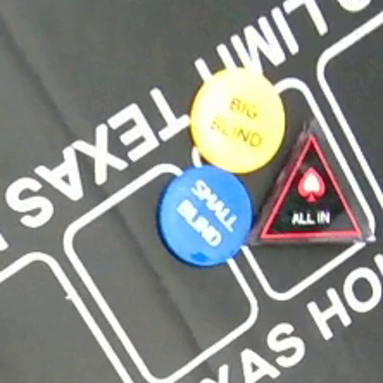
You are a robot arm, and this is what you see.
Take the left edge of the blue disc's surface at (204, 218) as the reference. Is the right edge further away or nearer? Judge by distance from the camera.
Further away.

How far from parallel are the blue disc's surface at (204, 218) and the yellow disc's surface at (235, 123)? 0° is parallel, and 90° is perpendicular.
2 degrees.

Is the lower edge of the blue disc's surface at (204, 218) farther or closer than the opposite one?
Closer.

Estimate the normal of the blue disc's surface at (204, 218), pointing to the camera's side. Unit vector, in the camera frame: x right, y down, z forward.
x=0.40, y=-0.17, z=-0.90

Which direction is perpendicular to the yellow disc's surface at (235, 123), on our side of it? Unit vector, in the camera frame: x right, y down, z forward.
x=0.37, y=-0.15, z=-0.92

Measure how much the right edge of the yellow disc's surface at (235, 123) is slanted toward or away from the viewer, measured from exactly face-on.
25 degrees away.

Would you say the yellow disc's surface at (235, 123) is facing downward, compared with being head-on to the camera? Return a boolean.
False

